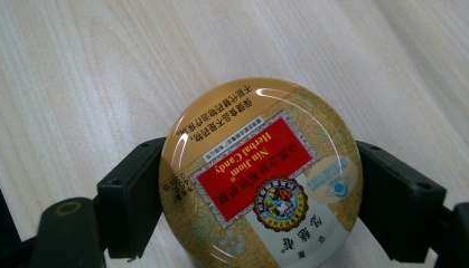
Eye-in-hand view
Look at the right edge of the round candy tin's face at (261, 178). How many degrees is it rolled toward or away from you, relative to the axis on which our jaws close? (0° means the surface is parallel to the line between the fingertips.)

1 degree toward

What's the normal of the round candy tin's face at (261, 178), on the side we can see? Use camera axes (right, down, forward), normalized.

(0.01, -0.14, -0.99)

